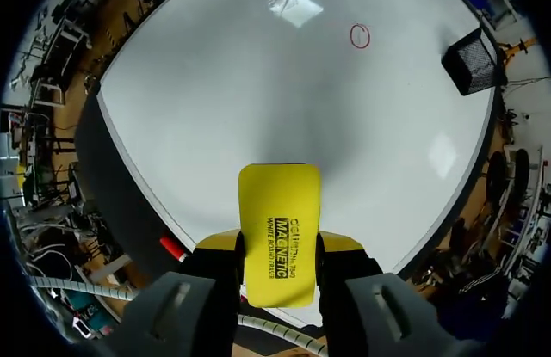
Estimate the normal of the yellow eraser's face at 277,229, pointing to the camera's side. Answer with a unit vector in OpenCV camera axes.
(-0.04, 0.02, -1.00)
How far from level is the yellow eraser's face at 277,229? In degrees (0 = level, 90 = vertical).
8 degrees
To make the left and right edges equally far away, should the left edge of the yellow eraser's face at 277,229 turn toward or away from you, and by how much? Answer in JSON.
{"turn": "toward", "degrees": 2}
